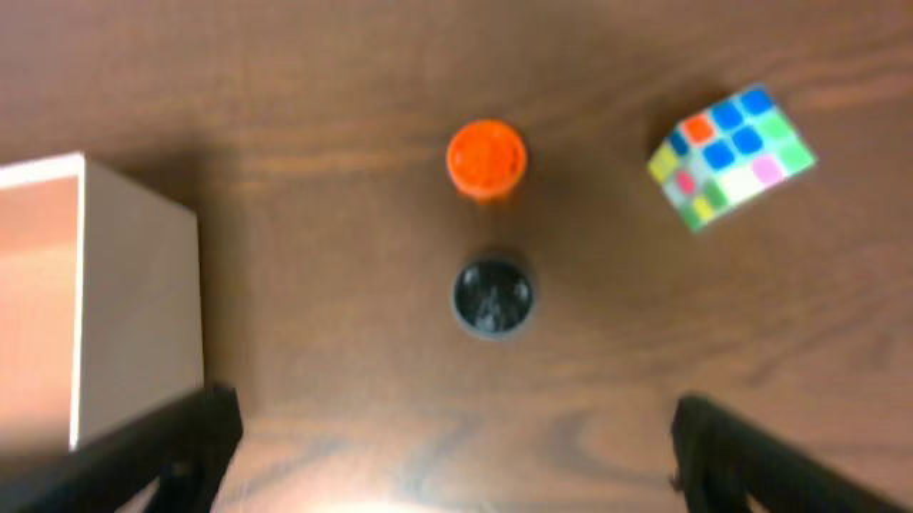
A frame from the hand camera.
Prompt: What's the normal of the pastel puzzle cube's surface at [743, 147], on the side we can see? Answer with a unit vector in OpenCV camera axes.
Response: (-0.05, -0.22, -0.97)

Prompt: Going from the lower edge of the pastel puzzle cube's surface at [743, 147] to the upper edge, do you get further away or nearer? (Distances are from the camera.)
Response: further away

